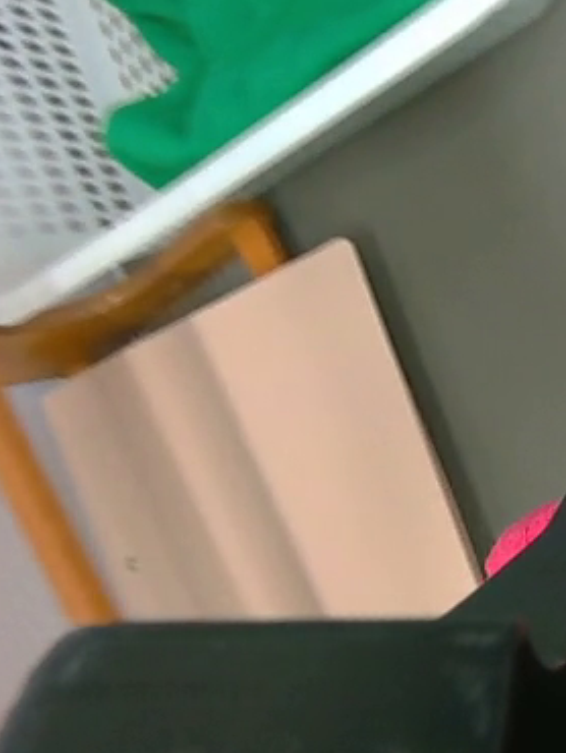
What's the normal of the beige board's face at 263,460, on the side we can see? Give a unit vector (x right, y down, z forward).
(-0.63, 0.09, -0.77)
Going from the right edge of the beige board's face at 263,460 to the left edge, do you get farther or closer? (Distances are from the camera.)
Farther
